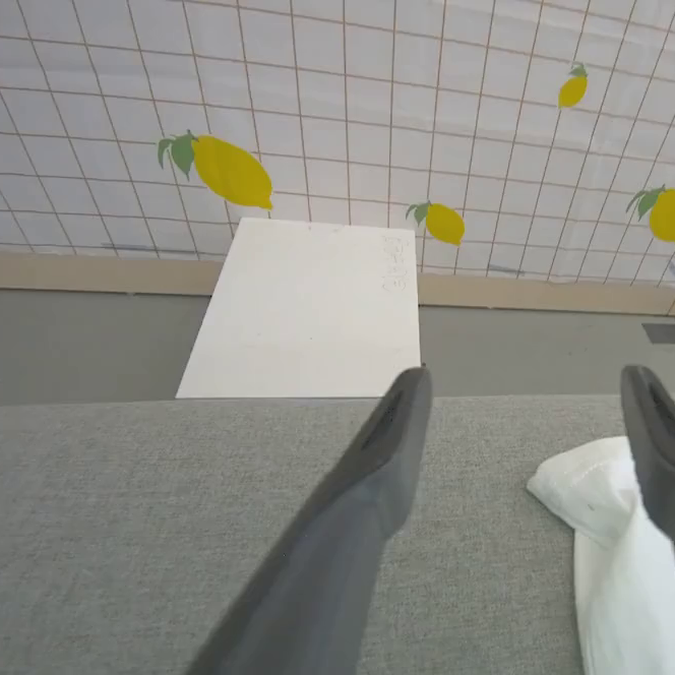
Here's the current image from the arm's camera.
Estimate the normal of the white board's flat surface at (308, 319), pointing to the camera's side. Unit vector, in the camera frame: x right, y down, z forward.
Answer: [-0.05, -0.69, -0.72]
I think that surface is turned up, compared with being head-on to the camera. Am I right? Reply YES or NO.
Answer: YES
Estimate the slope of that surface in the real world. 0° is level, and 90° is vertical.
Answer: 6 deg
